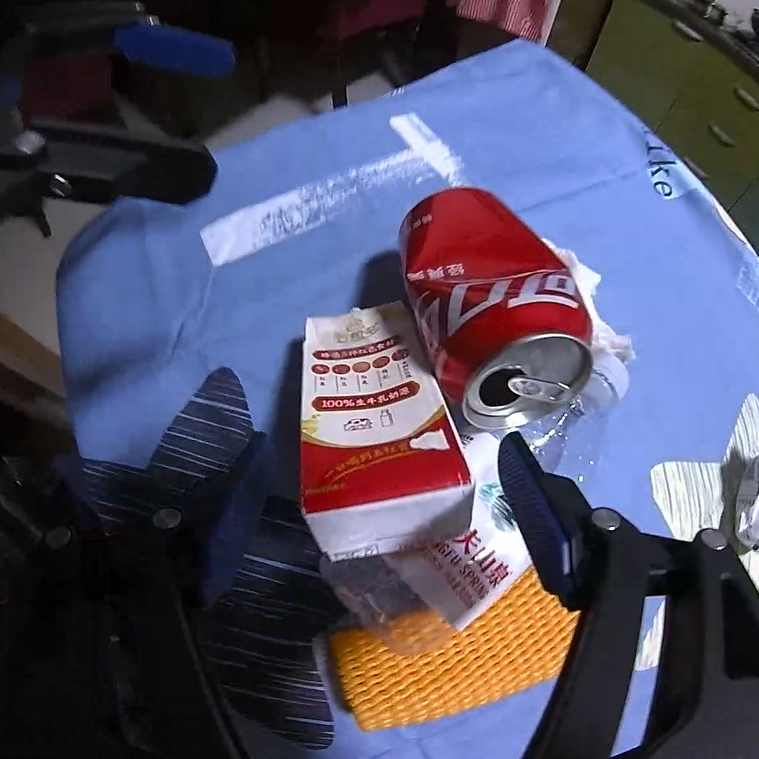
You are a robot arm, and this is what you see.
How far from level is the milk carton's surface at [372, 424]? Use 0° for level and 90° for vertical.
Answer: 34 degrees
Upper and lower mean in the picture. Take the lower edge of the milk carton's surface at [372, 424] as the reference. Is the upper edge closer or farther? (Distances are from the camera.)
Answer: Farther
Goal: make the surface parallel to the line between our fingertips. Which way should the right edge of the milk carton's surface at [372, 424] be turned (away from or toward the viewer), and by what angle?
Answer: Turn it away from the viewer by 7 degrees
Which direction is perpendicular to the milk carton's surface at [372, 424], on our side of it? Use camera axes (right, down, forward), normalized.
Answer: [-0.12, -0.78, -0.62]
